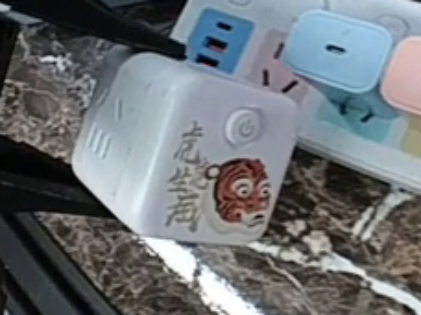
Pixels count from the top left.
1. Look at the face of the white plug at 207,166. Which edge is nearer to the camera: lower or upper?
the upper edge
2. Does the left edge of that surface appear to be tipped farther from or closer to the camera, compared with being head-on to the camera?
closer to the camera
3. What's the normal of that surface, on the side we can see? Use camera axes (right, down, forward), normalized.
x=0.54, y=0.32, z=-0.78
